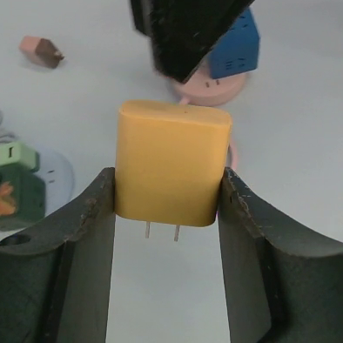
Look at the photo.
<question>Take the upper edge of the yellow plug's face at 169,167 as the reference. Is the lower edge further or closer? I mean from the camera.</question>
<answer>further</answer>
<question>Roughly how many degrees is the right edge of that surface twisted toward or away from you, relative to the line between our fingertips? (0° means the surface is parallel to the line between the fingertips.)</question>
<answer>0 degrees</answer>
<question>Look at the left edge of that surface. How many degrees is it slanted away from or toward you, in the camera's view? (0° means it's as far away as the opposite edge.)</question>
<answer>1 degree away from me</answer>
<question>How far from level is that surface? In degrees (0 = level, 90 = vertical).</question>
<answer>38 degrees</answer>
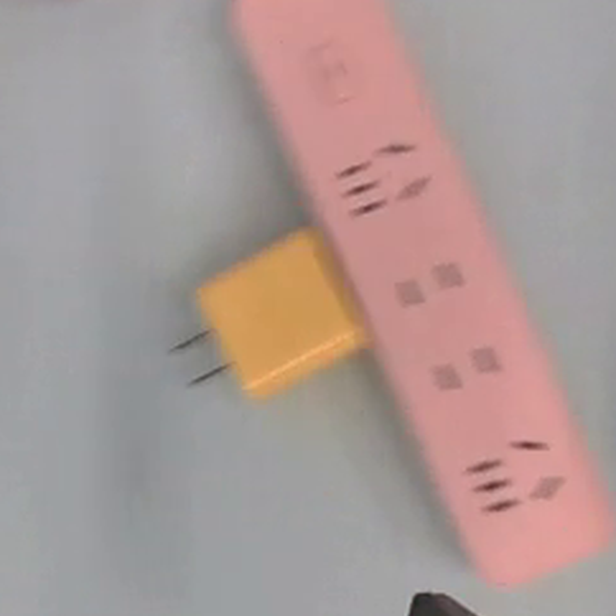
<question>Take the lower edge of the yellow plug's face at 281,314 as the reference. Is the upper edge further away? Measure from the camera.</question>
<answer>yes</answer>
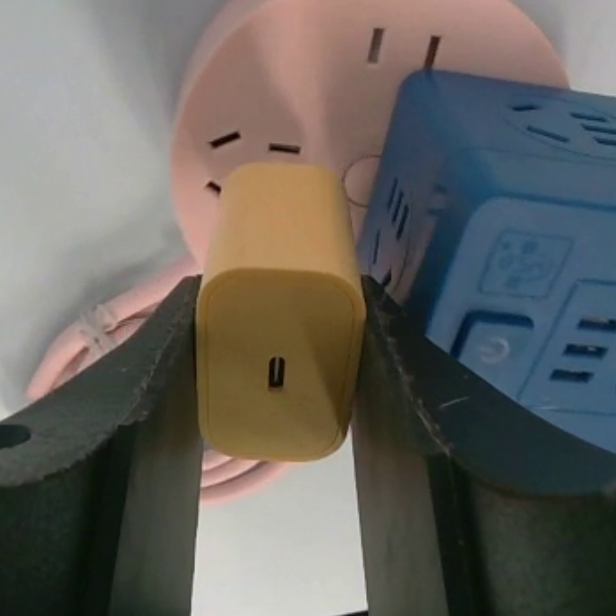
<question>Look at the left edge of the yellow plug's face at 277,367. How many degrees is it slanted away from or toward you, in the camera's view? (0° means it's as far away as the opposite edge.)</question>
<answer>0 degrees</answer>
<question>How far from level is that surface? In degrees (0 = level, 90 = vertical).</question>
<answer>2 degrees</answer>
